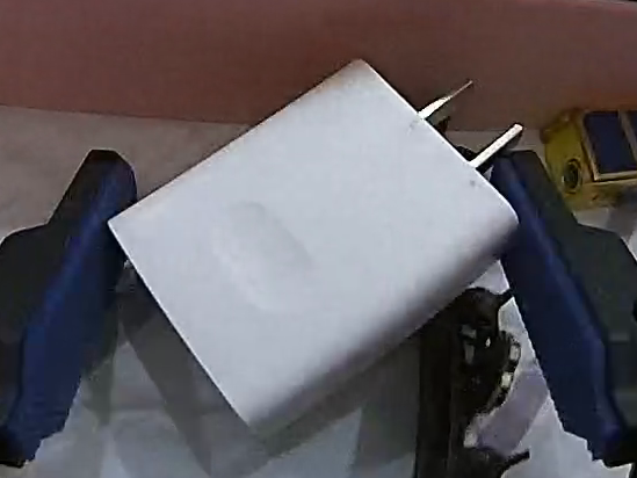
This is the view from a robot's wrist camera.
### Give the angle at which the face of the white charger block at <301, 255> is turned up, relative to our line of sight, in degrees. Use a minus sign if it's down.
27

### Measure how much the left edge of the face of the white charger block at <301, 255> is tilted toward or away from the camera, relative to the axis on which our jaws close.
toward by 6°

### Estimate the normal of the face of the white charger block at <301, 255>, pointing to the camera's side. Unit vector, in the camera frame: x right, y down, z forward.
x=0.13, y=-0.48, z=-0.87

